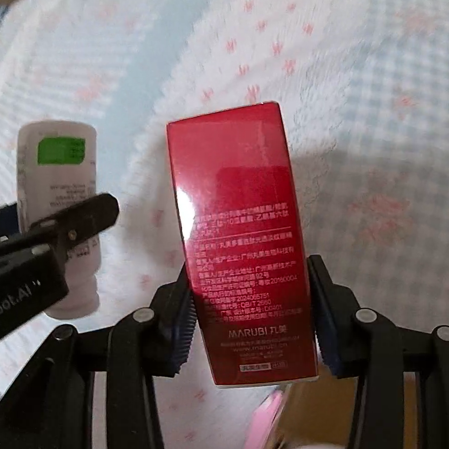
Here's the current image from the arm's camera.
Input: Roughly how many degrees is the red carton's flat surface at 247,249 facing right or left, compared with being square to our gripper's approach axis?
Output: left by 6°
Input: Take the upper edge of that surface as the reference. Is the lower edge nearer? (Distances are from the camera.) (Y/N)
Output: N
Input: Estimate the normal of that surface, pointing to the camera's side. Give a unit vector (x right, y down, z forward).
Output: (-0.20, 0.11, -0.97)
